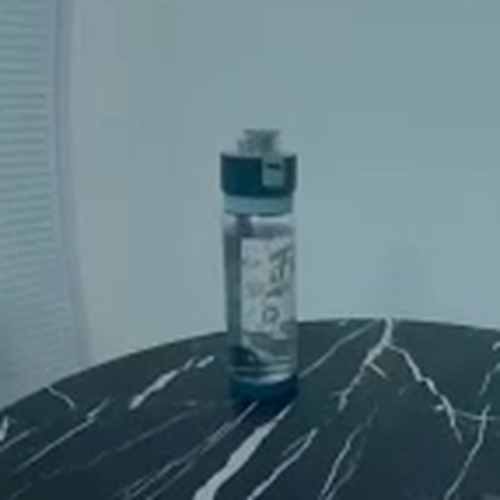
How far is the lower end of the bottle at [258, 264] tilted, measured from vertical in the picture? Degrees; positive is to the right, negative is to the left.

2

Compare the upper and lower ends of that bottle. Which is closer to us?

Upper

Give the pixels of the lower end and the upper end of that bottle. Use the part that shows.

[266, 398] and [257, 130]

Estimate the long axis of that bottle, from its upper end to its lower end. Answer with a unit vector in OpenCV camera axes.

(0.03, 0.95, 0.30)

